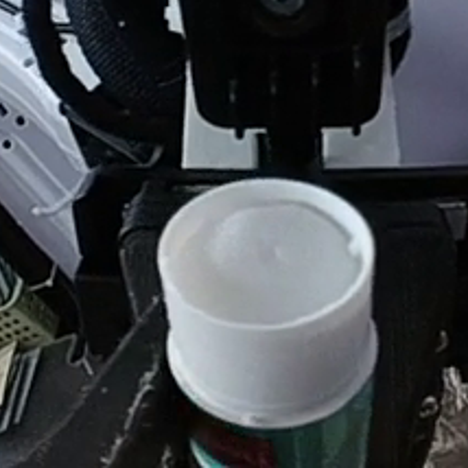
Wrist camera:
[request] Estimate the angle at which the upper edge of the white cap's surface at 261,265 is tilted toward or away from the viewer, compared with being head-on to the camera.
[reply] Away by 21°.
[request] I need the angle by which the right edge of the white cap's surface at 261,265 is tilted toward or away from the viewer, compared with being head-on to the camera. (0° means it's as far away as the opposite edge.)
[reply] Toward by 3°.
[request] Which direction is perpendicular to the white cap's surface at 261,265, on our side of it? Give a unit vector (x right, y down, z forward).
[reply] x=-0.08, y=-0.40, z=-0.91
